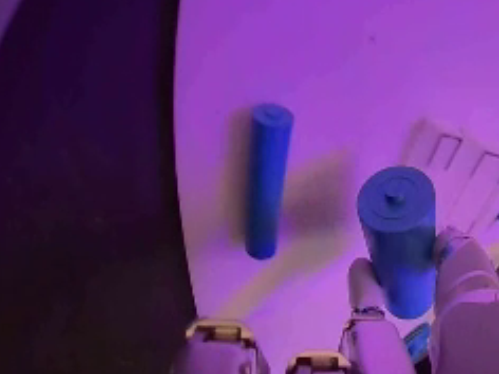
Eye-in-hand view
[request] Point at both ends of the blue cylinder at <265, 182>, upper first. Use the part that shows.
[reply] <275, 104> and <260, 258>
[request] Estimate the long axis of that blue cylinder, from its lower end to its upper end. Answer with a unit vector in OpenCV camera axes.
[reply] [0.04, -0.83, -0.56]
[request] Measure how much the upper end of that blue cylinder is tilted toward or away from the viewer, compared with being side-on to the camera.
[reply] Toward the viewer by 34°
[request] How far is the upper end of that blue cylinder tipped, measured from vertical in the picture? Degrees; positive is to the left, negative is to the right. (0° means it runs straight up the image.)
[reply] -6
